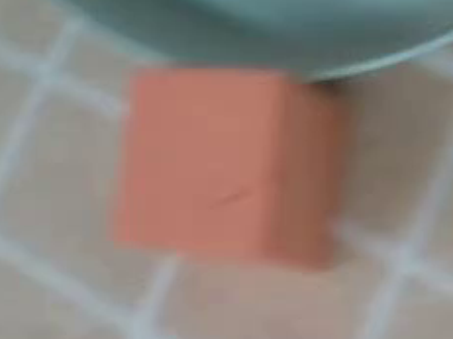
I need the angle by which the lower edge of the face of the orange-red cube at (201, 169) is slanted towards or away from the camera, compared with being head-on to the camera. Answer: Towards by 9°.
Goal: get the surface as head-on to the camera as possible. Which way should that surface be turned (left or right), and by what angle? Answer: Turn it right by 27°.
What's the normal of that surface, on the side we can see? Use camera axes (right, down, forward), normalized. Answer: x=-0.44, y=-0.14, z=-0.89
